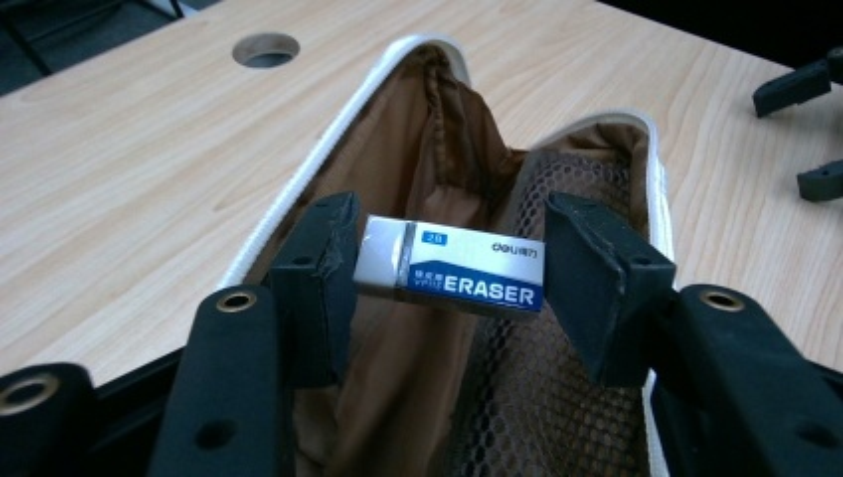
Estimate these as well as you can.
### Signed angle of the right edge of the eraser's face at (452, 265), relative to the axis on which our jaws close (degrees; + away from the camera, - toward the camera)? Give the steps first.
Normal (right, down, forward): [0.04, -0.41, -0.91]
Line between the fingertips: [1.00, 0.00, 0.00]
Result: 2

